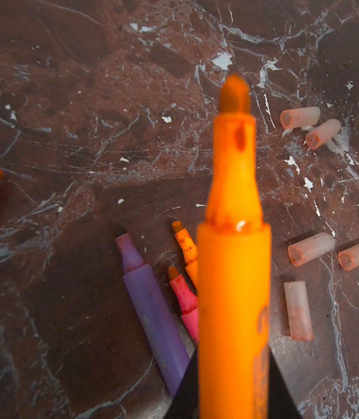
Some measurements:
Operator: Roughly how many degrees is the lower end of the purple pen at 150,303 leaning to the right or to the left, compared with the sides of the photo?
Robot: to the right by 23 deg
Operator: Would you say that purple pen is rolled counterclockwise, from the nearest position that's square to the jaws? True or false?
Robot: true
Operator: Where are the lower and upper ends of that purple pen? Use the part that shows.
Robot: 185,387 and 118,228
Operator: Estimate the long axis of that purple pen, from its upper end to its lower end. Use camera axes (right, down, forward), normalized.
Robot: (0.41, 0.89, -0.19)
